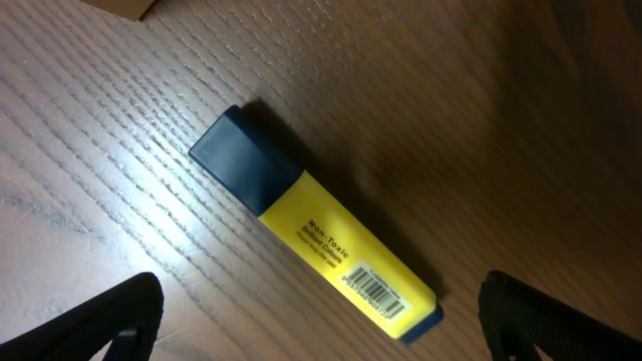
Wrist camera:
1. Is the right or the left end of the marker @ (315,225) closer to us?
left
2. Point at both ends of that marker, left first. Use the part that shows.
(211,126) and (429,332)
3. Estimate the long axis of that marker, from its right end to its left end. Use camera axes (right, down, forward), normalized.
[-0.69, -0.69, -0.21]
